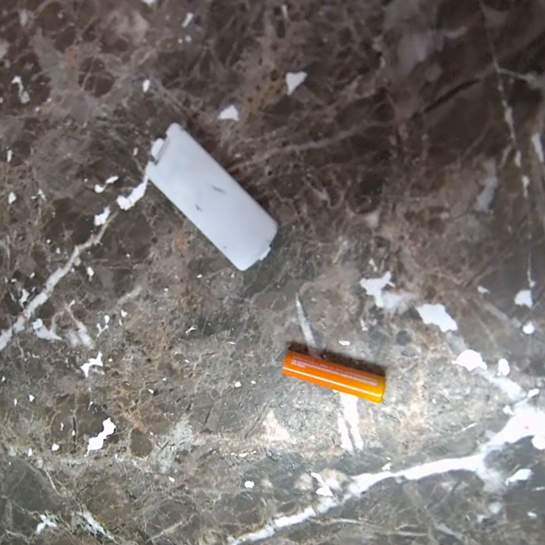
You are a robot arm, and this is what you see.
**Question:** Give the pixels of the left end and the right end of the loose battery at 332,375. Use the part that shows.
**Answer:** 283,360 and 384,392

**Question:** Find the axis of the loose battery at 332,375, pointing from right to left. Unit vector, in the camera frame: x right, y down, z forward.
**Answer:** x=-0.94, y=-0.22, z=0.24

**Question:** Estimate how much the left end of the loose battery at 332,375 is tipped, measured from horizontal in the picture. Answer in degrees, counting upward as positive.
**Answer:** 17

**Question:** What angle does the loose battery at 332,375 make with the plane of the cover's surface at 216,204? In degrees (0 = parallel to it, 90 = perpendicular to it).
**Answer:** 5 degrees

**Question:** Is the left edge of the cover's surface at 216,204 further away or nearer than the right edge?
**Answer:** further away

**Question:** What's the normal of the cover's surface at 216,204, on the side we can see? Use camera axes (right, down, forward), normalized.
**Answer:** x=-0.20, y=0.22, z=-0.96

